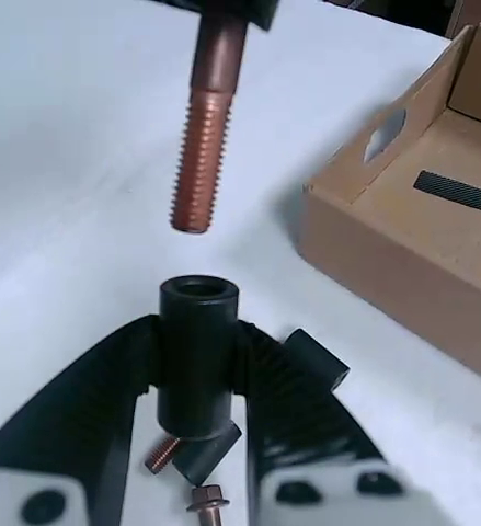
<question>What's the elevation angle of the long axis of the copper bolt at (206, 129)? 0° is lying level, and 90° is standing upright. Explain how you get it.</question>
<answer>Ends: lower (188, 232); upper (225, 14)
Axis, upper to lower (right, down, forward): [-0.19, 0.96, 0.22]
Up: [-0.04, -0.55, -0.84]
Result: 44 deg</answer>
